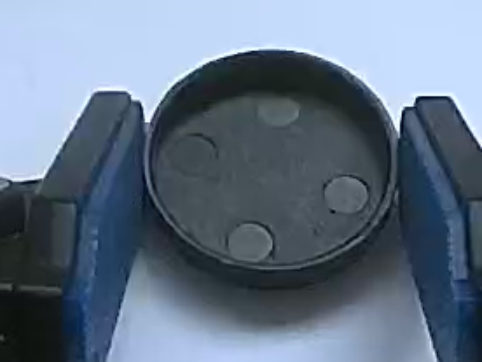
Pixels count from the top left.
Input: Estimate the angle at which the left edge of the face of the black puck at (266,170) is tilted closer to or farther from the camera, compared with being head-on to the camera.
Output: 2 degrees farther from the camera.
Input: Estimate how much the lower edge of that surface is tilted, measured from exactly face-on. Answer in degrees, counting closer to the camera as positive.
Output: 13
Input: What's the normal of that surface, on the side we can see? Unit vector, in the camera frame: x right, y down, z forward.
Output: (-0.04, -0.22, -0.97)
